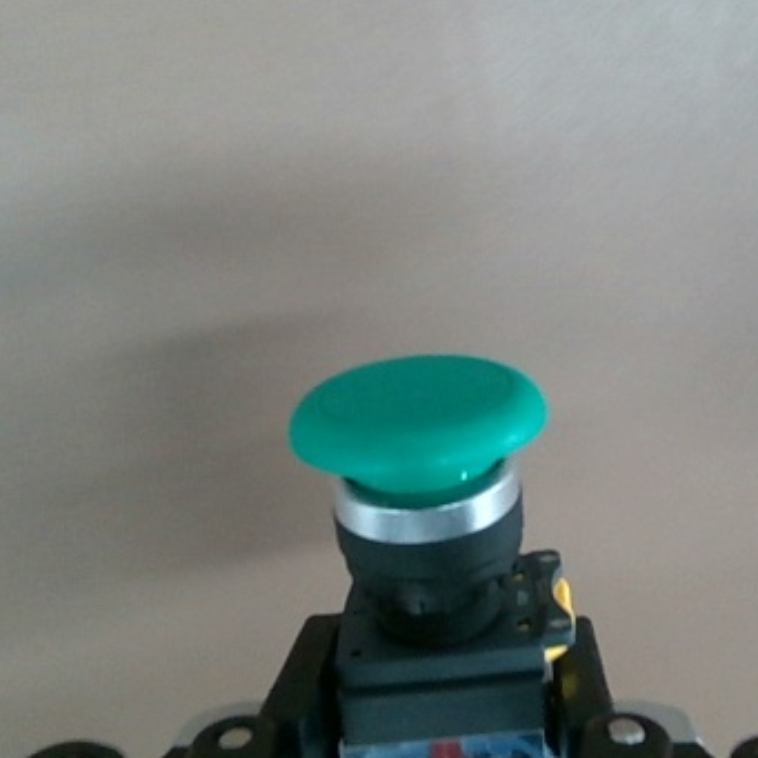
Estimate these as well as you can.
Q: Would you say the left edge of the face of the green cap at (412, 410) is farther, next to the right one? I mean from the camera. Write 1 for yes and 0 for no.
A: 1
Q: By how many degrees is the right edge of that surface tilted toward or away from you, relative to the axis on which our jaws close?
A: 2 deg toward
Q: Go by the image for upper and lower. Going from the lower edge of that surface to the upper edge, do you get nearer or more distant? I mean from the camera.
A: More distant
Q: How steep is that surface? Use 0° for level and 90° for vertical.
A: 81 deg
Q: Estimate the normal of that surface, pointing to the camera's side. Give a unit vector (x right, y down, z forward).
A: x=-0.11, y=-0.89, z=-0.44
